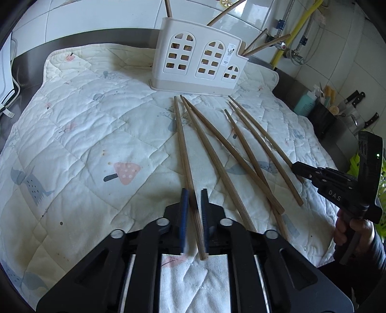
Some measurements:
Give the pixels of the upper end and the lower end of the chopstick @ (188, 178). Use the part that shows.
(174, 96) and (205, 260)
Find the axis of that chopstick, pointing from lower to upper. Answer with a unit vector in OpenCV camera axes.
x=-0.17, y=-0.77, z=0.61
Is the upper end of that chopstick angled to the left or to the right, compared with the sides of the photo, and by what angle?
Left by 11 degrees.
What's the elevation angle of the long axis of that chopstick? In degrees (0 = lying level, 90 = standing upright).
0 degrees.
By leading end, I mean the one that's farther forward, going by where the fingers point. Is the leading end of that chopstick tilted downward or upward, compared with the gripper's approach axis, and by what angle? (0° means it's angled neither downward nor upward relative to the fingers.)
Up by 36 degrees.
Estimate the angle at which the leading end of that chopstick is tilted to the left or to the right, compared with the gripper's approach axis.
Left by 12 degrees.
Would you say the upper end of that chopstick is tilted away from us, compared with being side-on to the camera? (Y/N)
Y
